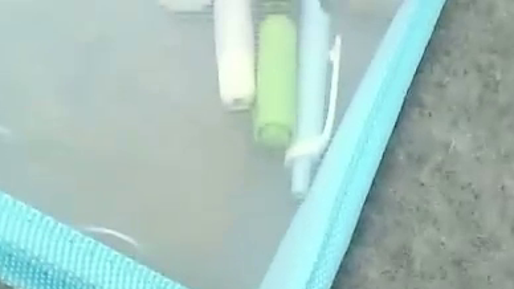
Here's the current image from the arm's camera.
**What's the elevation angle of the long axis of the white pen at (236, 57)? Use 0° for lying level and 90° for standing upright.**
0 degrees.

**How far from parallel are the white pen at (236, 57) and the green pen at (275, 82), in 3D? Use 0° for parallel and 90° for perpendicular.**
3 degrees.

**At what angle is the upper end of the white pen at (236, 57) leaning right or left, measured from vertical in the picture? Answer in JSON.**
{"direction": "left", "degrees": 1}

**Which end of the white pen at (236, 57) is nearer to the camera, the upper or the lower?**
Lower.

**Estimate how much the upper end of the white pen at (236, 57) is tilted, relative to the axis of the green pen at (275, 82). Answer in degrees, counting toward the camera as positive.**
-1

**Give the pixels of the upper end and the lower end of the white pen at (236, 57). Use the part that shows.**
(235, 0) and (236, 110)

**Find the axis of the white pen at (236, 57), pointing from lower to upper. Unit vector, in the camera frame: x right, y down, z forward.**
(-0.01, -0.84, 0.54)

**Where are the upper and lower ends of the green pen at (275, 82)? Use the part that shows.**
(277, 13) and (274, 147)

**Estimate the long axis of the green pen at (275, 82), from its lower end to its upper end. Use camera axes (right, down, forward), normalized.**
(0.04, -0.84, 0.53)

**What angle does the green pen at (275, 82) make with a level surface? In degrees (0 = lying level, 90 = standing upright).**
1 degree.

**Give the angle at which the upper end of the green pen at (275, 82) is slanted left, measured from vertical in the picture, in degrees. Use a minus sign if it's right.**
-1

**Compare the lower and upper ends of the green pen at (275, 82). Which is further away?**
Upper.

